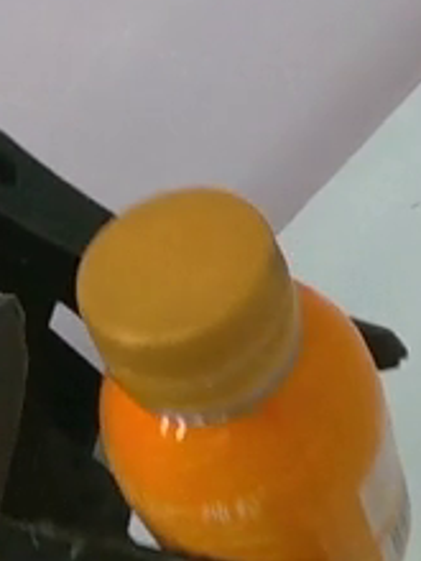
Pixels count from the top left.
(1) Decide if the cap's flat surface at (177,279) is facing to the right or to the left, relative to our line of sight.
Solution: left
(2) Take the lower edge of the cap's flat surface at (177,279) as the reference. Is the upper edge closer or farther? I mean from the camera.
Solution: farther
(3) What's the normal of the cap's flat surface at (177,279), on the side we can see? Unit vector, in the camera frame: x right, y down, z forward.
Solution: [-0.25, -0.59, -0.77]
